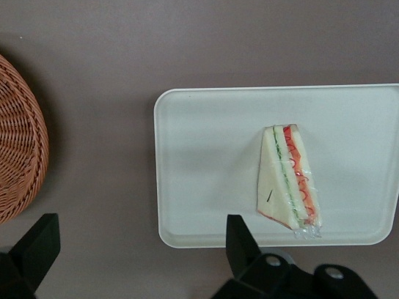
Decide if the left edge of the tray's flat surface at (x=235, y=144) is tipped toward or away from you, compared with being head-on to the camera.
toward me
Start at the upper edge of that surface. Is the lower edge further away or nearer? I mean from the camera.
further away
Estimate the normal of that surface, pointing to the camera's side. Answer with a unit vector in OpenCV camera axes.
(0.09, 0.33, -0.94)
